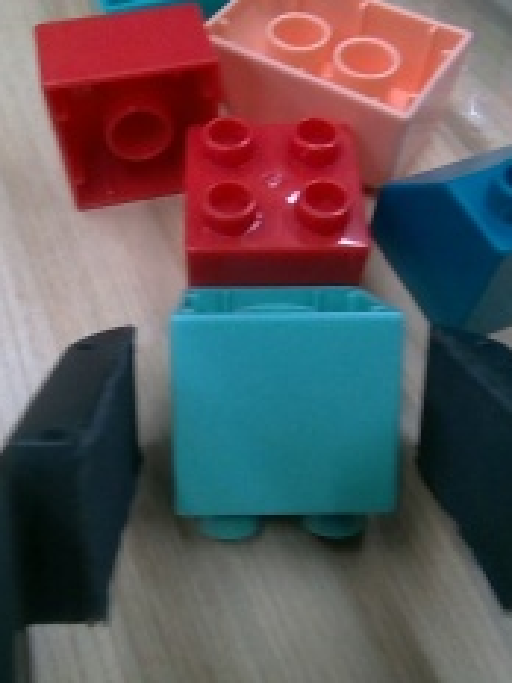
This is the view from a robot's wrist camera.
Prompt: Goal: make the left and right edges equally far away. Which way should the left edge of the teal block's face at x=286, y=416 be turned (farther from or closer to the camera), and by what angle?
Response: Turn it 5° farther from the camera

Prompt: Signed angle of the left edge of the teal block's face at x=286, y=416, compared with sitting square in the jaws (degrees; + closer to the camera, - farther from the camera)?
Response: -1

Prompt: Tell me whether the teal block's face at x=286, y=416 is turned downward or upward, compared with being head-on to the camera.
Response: Downward

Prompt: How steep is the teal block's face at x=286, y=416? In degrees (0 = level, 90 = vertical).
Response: 40°

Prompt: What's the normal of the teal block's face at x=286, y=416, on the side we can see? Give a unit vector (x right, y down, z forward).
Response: x=0.04, y=0.17, z=-0.98

